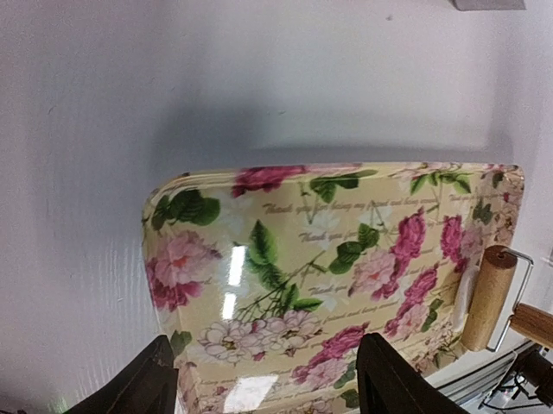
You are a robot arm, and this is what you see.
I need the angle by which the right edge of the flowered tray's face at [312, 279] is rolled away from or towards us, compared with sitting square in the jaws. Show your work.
Normal (right, down, forward): [0.30, 0.30, -0.91]
Line between the fingertips: [1.00, 0.00, 0.02]
Result: 16° away from us
